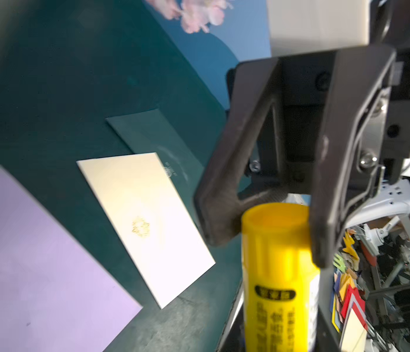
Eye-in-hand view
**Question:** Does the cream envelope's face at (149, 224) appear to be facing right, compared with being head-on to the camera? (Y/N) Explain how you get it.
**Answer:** Normal (right, down, forward): [0.56, -0.44, -0.70]
Result: Y

